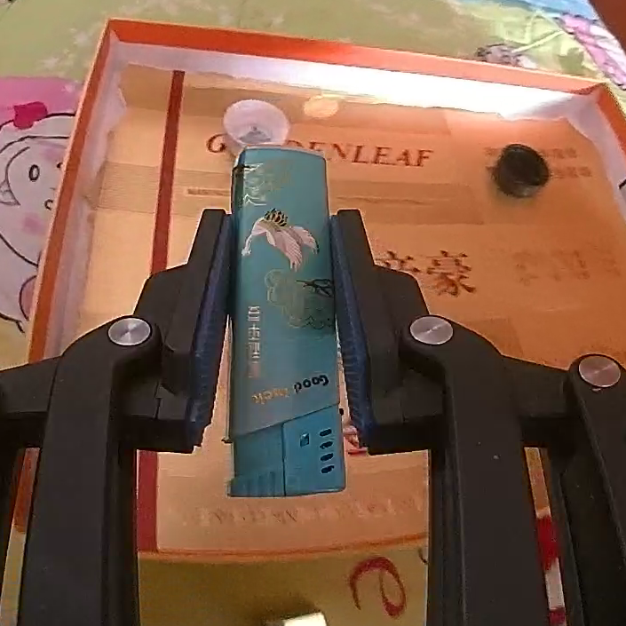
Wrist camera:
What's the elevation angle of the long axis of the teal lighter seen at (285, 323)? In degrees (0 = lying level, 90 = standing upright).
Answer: 9 degrees
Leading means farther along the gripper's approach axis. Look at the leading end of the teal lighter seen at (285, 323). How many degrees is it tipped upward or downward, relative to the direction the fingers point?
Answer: 37 degrees upward
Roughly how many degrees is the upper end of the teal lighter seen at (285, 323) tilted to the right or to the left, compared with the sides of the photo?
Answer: 1 degree to the left
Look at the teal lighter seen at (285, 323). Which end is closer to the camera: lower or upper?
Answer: The lower end
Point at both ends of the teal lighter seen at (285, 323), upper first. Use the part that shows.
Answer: (282, 146) and (288, 496)
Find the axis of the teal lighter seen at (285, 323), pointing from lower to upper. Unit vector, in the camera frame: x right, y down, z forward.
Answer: (-0.04, -0.97, 0.23)
